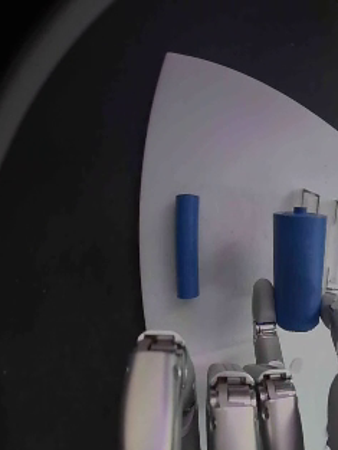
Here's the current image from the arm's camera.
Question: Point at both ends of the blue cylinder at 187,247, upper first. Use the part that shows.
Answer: 187,194 and 189,298

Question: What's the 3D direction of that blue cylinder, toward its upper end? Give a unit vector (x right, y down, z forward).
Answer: x=-0.03, y=-1.00, z=0.05

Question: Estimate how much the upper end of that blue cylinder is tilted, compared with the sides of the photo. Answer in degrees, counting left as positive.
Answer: 1

